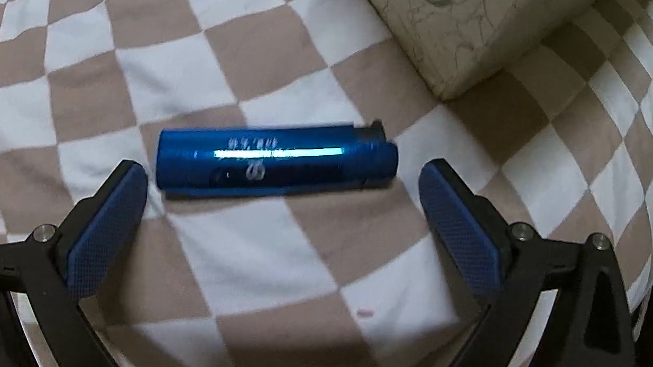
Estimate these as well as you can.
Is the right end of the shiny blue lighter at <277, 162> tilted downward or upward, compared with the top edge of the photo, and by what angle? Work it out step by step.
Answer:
Ends: right <397, 151>; left <155, 165>
Result: up by 3 degrees
